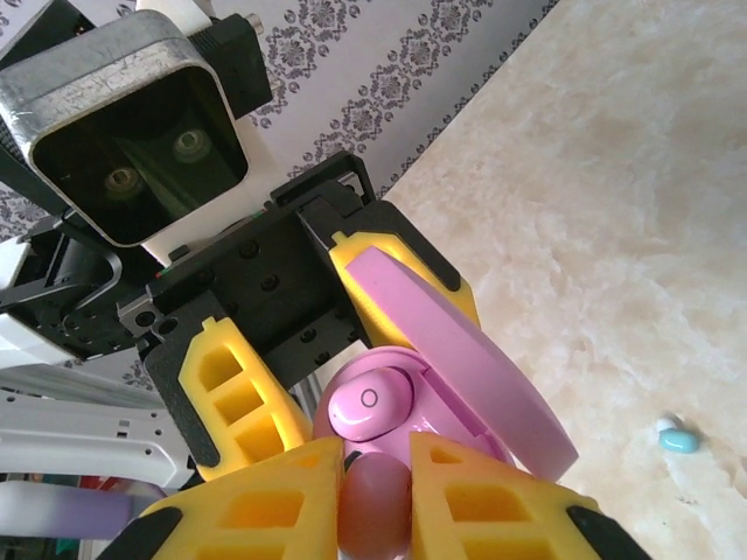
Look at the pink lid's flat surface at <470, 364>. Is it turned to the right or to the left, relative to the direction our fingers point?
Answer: Left
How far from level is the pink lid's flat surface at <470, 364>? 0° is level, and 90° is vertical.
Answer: 31 deg
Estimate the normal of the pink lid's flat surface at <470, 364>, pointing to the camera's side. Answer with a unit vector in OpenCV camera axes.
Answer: (-0.27, -0.21, -0.94)
